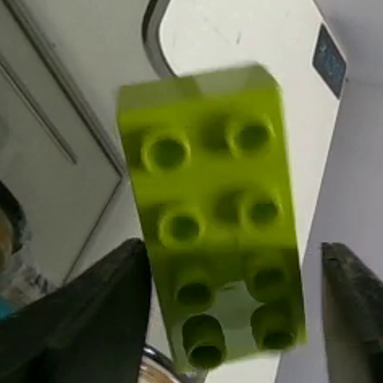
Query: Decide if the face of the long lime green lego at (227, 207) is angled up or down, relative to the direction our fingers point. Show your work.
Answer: Normal (right, down, forward): x=-0.01, y=0.43, z=-0.90
Fingers: x=0.07, y=-0.78, z=0.62
Result: up
